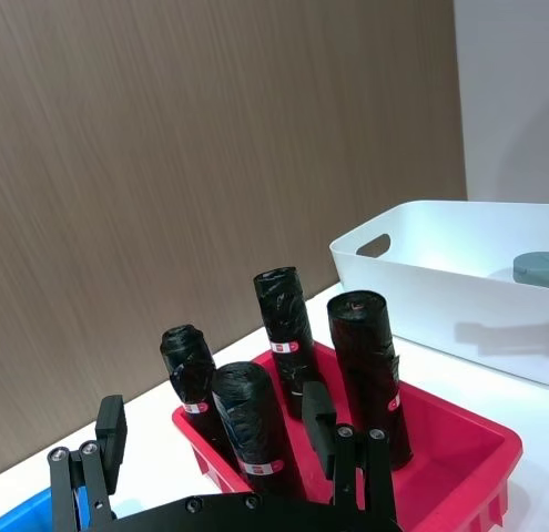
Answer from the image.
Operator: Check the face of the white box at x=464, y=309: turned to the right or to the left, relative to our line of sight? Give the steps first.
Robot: Normal (right, down, forward): (-0.72, 0.49, -0.49)
Result: Left
